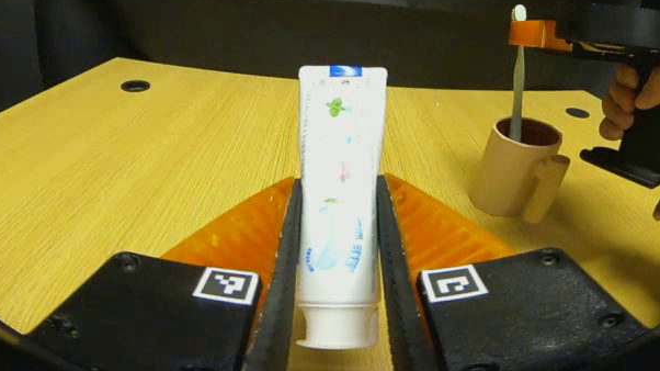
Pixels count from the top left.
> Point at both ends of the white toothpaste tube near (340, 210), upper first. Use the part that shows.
(340, 66) and (340, 349)
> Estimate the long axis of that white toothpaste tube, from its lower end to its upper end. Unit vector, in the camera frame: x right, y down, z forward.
(0.01, -1.00, 0.02)
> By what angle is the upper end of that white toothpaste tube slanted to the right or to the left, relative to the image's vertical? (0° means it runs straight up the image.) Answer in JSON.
{"direction": "none", "degrees": 0}
